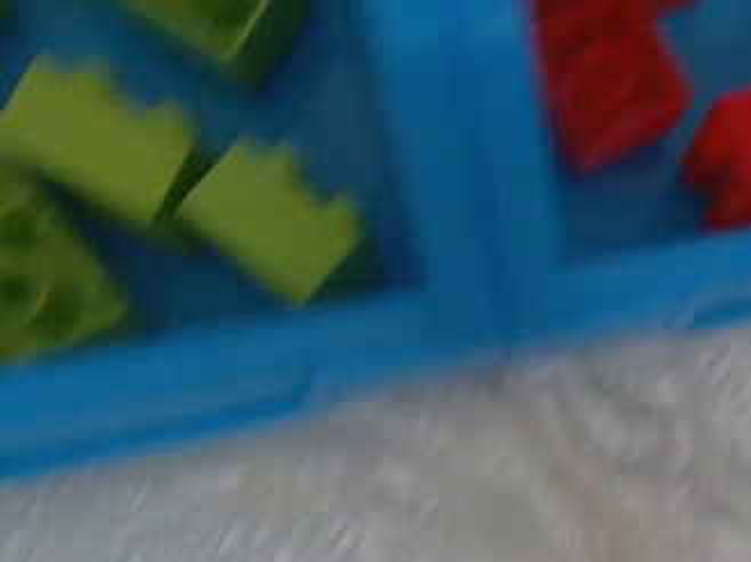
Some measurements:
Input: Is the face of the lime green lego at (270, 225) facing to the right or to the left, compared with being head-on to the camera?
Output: Left.
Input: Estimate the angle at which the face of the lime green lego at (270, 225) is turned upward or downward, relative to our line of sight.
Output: Up by 19 deg.
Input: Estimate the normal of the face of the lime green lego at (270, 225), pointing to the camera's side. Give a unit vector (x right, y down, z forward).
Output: [-0.14, -0.28, -0.95]
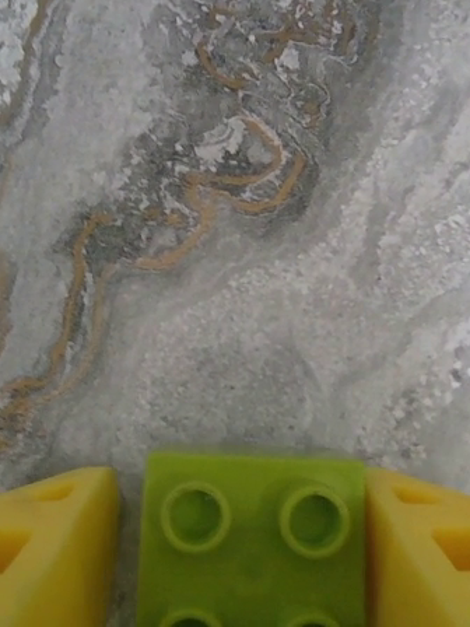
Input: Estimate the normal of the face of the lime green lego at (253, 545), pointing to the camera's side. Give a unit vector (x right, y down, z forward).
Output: [-0.02, -0.16, -0.99]
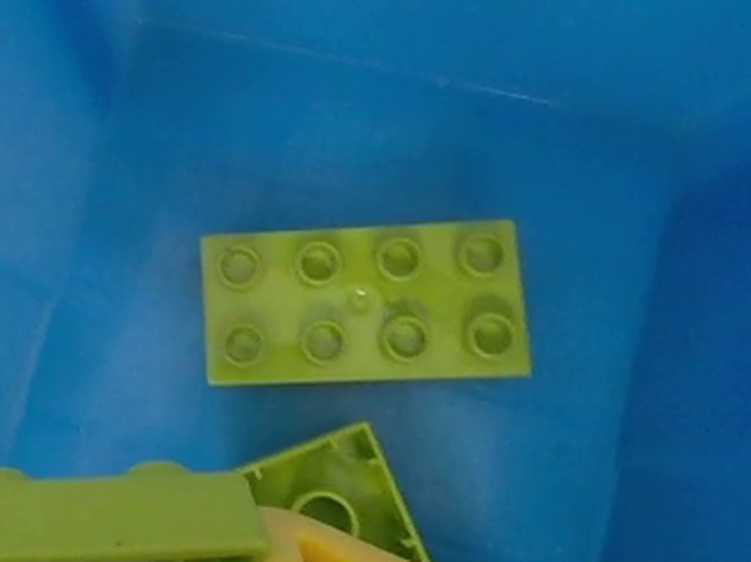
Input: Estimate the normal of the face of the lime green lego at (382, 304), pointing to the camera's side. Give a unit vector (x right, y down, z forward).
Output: [0.14, -0.15, -0.98]
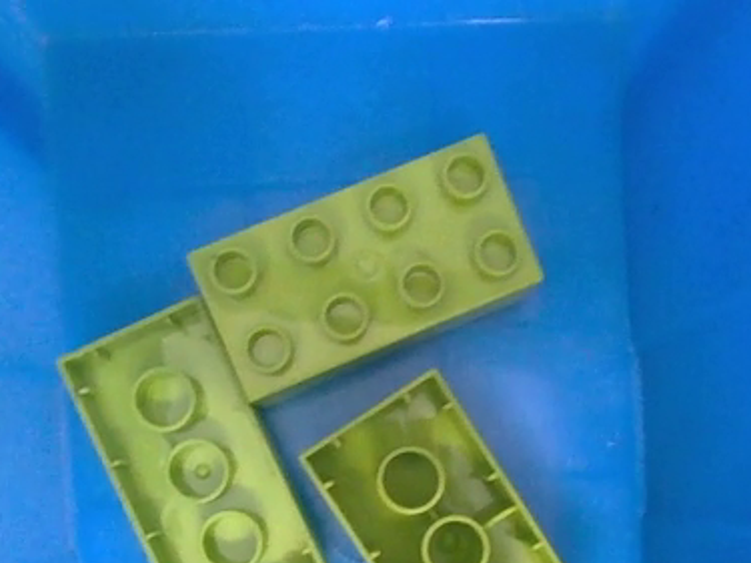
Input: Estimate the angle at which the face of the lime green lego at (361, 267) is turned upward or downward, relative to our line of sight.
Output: Up by 14 deg.
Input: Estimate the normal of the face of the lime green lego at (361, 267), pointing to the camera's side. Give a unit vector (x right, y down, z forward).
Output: [0.01, -0.23, -0.97]
